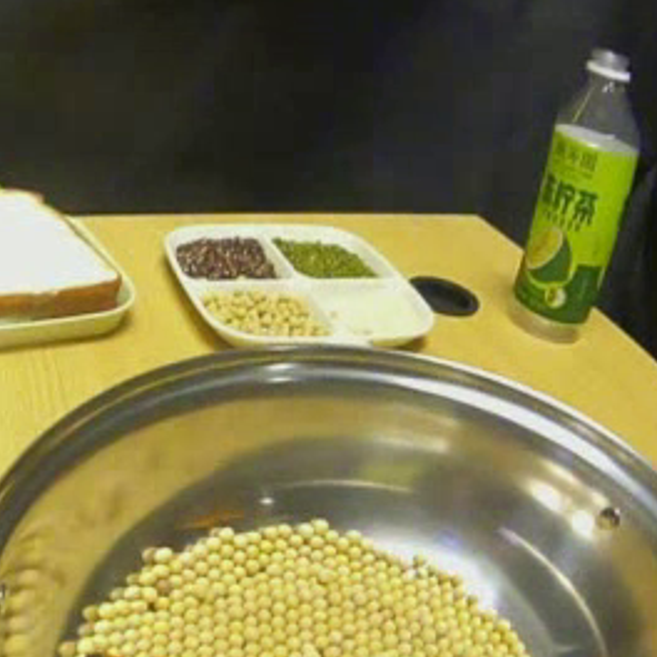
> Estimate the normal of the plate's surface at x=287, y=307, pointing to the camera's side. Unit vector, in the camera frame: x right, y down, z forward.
[0.18, -0.85, -0.50]
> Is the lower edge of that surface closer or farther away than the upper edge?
Closer
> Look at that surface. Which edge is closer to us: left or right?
The left edge
